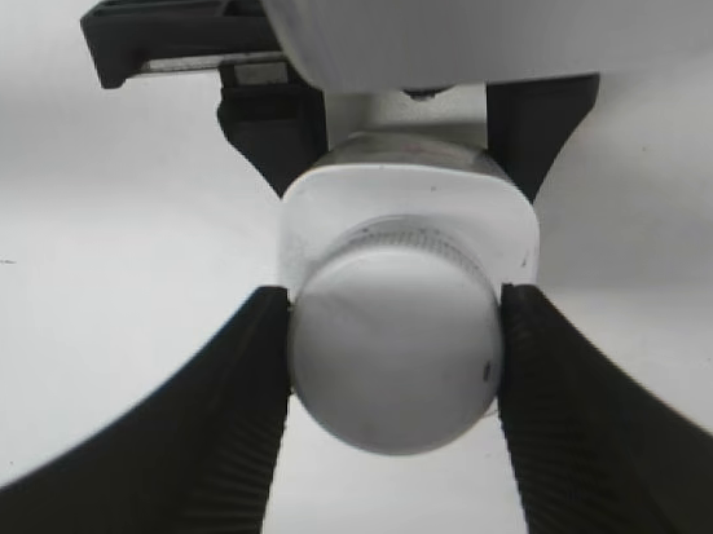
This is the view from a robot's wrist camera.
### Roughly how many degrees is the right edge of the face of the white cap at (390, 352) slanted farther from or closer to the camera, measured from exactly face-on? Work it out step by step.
Normal (right, down, forward): (-0.08, 0.22, -0.97)
Result: 2 deg closer

